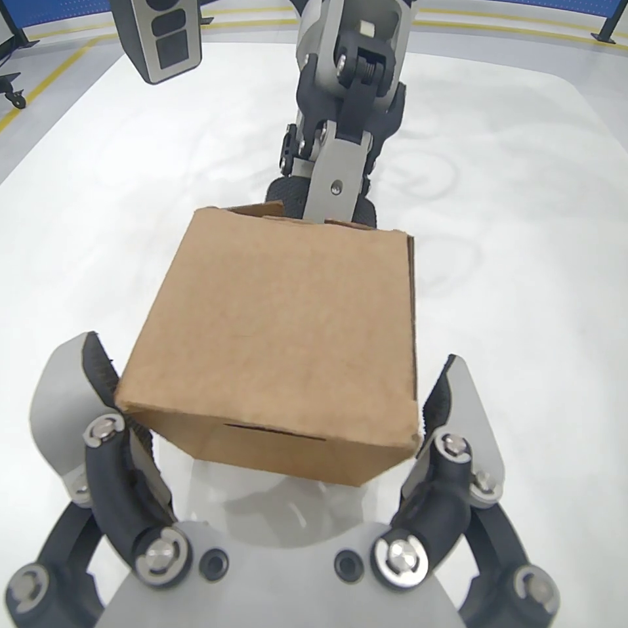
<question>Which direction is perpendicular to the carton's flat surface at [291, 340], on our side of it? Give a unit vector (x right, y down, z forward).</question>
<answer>(0.09, -0.59, -0.80)</answer>
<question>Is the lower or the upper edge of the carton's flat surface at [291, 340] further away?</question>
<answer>The upper edge.</answer>
